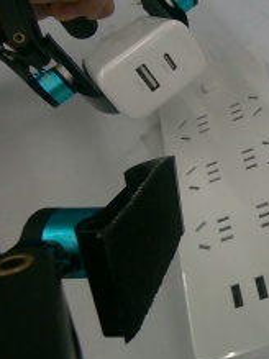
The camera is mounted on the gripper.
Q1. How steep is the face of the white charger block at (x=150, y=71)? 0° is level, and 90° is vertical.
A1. 67°.

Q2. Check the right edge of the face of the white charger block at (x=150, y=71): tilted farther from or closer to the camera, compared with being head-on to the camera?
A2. Farther.

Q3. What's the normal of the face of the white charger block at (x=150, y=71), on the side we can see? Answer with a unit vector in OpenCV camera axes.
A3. x=0.20, y=0.32, z=-0.93

